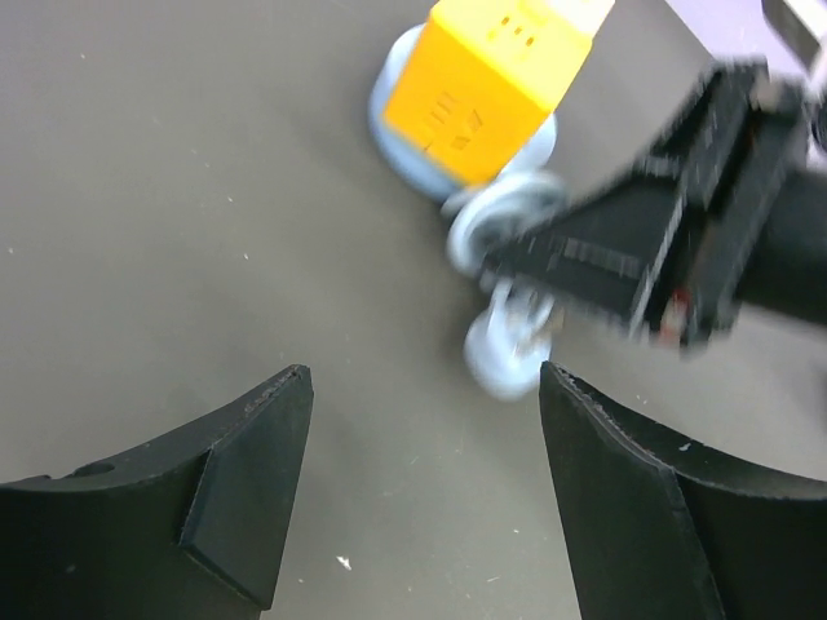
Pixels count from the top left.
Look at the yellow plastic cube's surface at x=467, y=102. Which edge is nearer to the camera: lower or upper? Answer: Upper.
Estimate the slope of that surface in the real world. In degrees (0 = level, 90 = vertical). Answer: 88°.
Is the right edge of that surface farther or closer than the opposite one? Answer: Closer.
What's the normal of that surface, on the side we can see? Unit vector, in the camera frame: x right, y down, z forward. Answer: x=-0.43, y=0.74, z=-0.52
